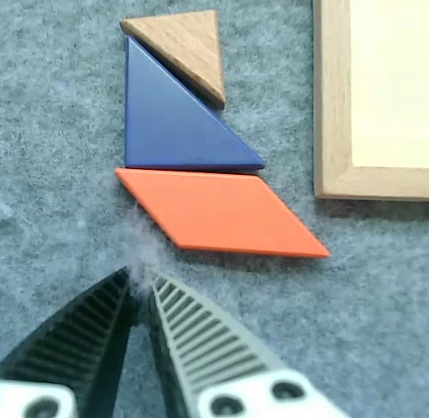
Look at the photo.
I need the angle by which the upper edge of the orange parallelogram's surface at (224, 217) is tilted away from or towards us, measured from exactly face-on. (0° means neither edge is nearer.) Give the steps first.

Normal (right, down, forward): [0.08, -0.14, -0.99]
Result: 7 degrees away

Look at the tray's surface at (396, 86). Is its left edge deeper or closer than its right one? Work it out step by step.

Normal (right, down, forward): [0.10, -0.13, -0.99]
Result: Closer

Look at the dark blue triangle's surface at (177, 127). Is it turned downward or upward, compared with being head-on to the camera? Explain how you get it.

Normal (right, down, forward): [0.06, -0.11, -0.99]
Result: Up

